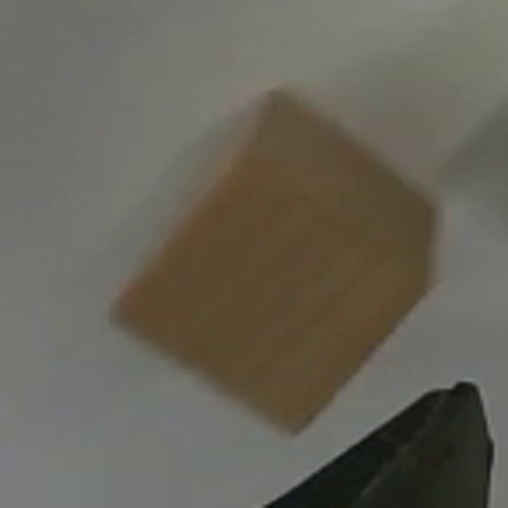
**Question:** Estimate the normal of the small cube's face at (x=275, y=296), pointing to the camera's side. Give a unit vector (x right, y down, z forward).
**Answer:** (-0.19, 0.34, -0.92)

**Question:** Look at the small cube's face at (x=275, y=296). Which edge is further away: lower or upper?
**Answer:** Lower.

